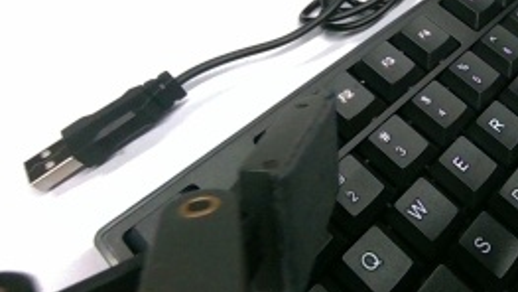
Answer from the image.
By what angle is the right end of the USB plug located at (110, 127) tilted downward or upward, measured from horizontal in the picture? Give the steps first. Ends: right (178, 82); left (27, 182)
Result: 33° up.
